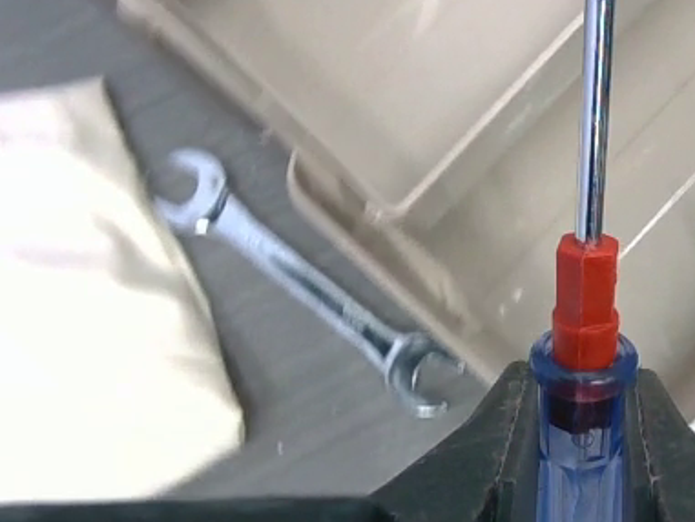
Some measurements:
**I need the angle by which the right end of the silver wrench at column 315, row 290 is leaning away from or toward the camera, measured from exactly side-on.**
toward the camera by 23°

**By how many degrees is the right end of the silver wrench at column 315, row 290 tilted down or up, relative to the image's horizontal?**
down by 39°

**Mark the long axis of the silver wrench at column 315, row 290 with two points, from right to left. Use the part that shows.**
column 453, row 400 and column 158, row 165

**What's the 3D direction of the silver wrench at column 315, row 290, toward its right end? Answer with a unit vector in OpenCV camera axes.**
(0.72, 0.59, -0.36)

